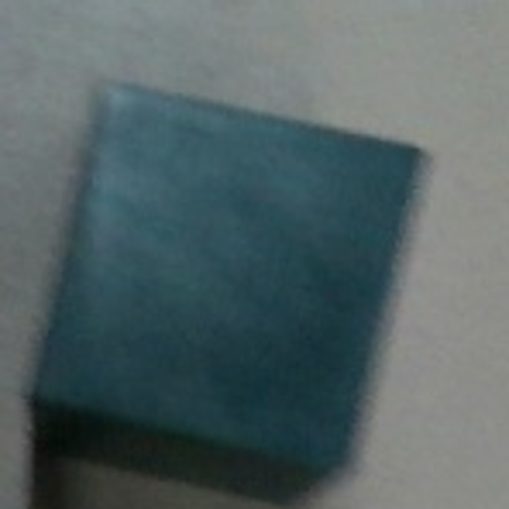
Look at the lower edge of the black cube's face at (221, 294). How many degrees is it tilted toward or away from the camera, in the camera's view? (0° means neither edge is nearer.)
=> 12 deg toward
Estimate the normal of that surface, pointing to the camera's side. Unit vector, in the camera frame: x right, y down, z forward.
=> (0.12, -0.23, -0.96)
